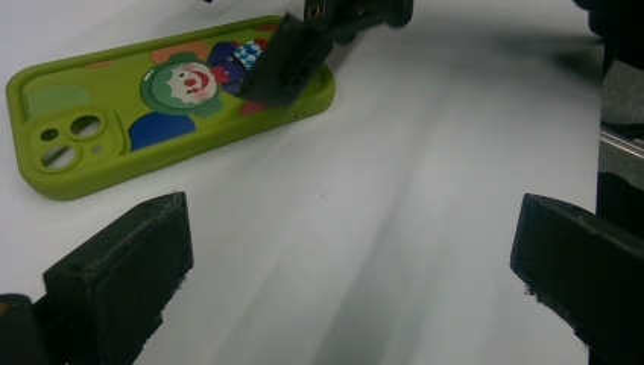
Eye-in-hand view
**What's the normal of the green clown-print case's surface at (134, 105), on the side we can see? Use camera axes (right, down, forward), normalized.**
x=0.12, y=-0.52, z=-0.85

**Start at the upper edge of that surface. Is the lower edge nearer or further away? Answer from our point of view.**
Nearer

